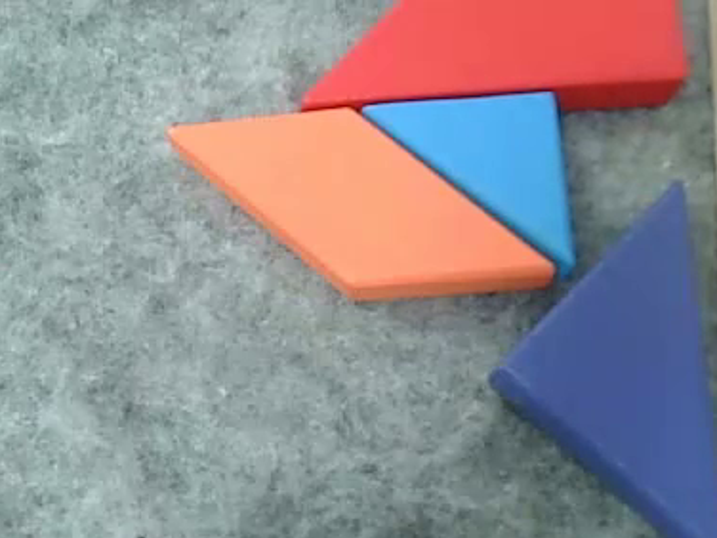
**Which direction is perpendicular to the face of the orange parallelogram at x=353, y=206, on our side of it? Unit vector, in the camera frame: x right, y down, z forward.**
(-0.02, -0.36, -0.93)

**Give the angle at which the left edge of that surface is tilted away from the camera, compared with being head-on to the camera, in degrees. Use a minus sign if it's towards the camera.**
2

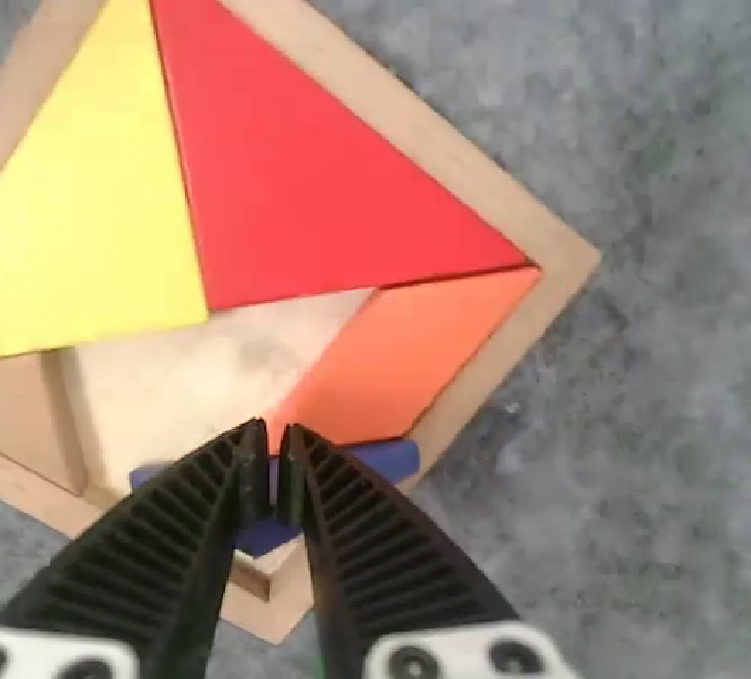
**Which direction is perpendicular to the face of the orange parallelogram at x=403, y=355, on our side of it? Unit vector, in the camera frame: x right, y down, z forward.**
(0.18, 0.27, -0.95)

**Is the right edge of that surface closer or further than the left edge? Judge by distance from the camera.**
Further

